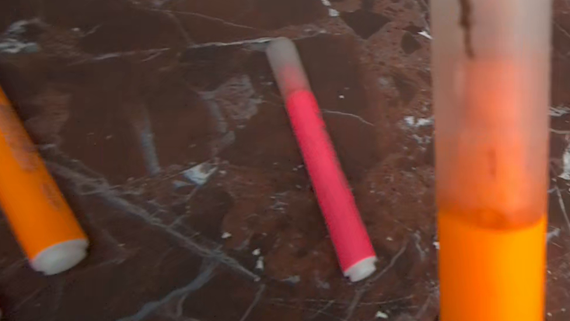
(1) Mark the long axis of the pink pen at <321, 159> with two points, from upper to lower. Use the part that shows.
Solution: <277, 38> and <364, 278>
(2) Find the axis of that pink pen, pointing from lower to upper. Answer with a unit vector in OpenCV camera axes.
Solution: x=-0.29, y=-0.86, z=0.42
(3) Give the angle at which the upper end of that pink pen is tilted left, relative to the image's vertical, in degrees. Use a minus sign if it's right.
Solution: 20
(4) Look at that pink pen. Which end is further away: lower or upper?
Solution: upper
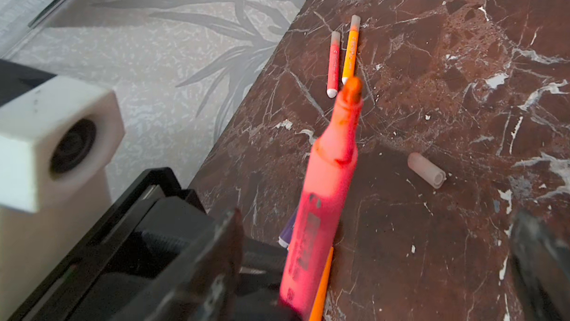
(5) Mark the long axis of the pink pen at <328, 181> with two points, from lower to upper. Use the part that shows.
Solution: <290, 316> and <357, 77>
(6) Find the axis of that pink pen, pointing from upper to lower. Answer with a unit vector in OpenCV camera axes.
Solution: x=-0.14, y=0.74, z=0.66
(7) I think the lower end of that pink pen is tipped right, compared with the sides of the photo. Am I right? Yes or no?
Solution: no
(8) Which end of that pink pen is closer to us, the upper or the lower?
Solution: upper
